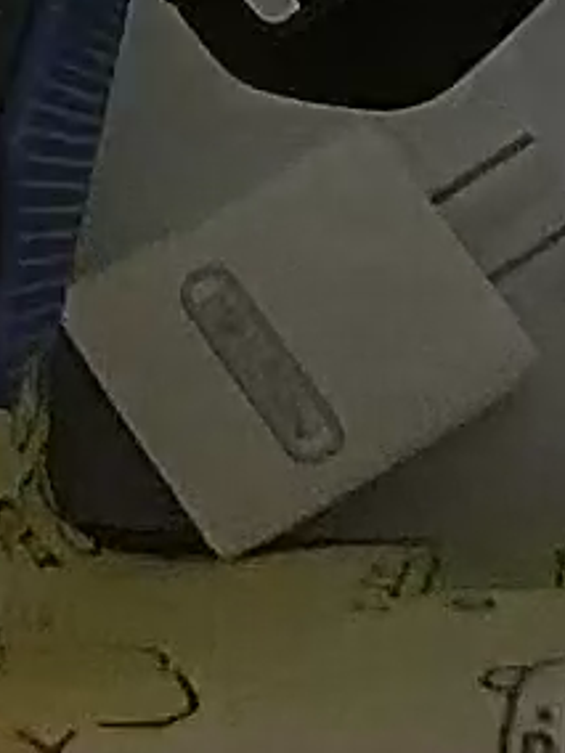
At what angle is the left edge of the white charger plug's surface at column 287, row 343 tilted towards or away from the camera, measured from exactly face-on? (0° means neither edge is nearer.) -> Away from the camera by 2°.
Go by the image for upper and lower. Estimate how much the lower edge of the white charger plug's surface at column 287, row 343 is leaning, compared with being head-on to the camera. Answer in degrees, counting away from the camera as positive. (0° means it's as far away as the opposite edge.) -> 1
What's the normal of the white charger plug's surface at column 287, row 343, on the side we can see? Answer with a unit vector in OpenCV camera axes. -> (-0.04, 0.04, -1.00)
